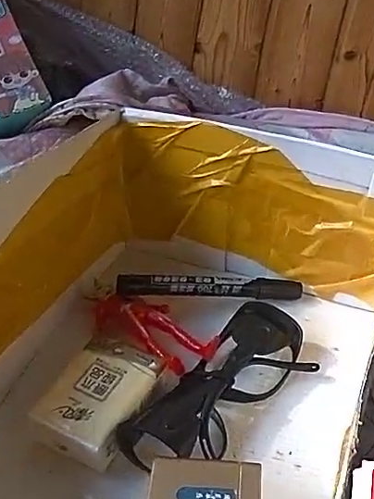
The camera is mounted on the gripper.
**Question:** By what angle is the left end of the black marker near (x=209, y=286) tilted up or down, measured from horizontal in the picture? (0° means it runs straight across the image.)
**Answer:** 2° up

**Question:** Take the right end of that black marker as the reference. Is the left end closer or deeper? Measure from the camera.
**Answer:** Closer

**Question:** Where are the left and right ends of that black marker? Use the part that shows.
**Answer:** (x=116, y=284) and (x=303, y=291)

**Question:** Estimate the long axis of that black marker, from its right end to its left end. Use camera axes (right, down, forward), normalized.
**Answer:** [-0.98, -0.08, -0.19]

